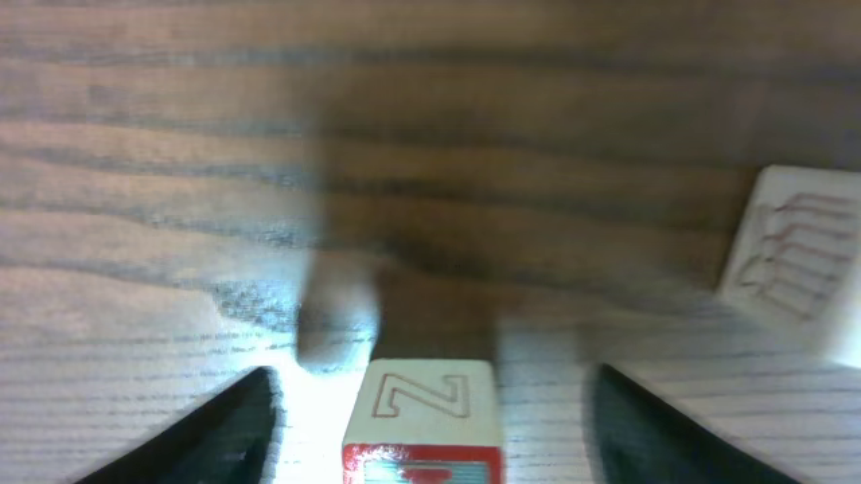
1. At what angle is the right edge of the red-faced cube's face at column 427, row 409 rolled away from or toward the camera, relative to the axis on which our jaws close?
3° toward.
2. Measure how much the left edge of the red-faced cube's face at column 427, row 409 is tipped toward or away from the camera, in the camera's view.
5° away.
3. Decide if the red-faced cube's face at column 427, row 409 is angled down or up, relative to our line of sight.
Up.
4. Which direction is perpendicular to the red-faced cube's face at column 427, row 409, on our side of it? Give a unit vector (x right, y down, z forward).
[-0.05, -0.96, -0.27]
